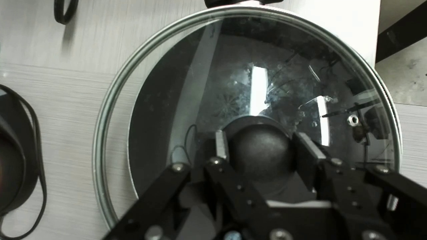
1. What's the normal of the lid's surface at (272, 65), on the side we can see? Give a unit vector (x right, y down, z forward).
x=0.01, y=-0.05, z=-1.00
